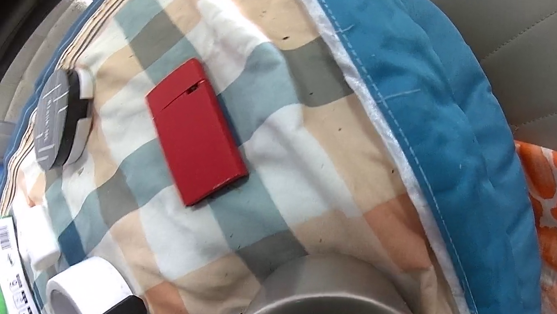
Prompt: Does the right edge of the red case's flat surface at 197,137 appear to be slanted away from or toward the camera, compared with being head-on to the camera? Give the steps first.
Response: Normal (right, down, forward): [-0.26, -0.05, -0.96]
Result: Toward.

